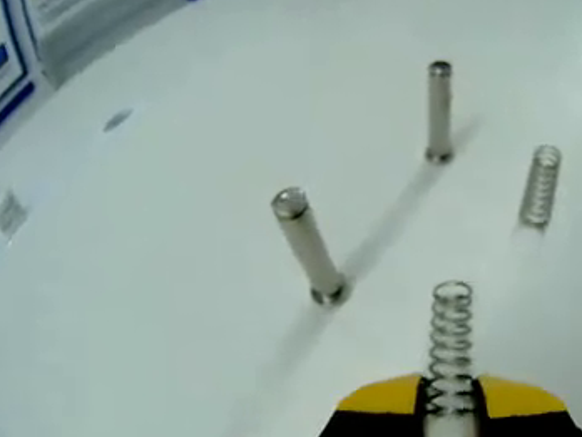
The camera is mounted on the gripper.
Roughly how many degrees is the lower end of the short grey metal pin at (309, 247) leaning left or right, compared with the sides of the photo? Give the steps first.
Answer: Ends: lower (336, 303); upper (284, 190)
Result: 25 deg right
